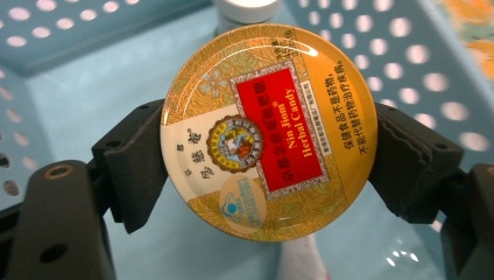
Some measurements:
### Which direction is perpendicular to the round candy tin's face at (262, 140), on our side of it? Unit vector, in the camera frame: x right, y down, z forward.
(0.01, 0.02, -1.00)

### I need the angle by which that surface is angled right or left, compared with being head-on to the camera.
4° right.

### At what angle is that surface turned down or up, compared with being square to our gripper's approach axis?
16° up.

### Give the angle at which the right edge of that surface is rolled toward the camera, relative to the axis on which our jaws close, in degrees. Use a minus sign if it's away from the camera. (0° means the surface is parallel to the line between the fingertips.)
-1

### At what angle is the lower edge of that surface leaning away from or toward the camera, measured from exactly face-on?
1° away.

